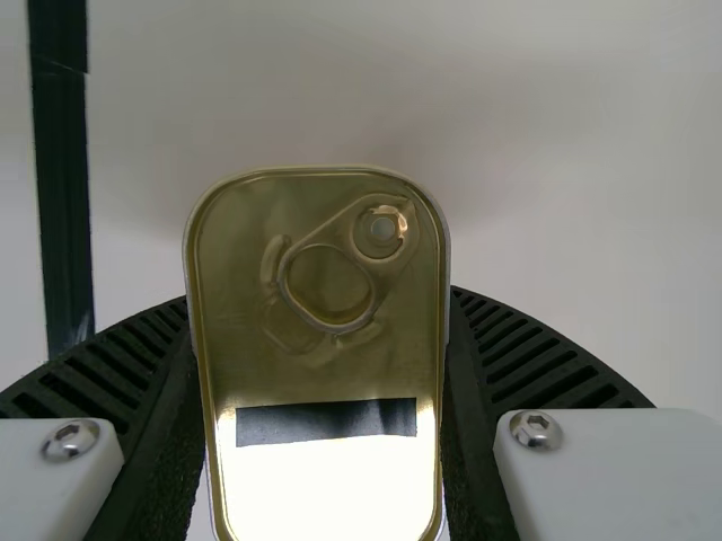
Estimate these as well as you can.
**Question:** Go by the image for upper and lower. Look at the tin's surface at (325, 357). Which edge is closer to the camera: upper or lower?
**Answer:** upper

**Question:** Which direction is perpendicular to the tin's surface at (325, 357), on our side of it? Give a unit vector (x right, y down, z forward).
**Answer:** [0.06, 0.11, -0.99]

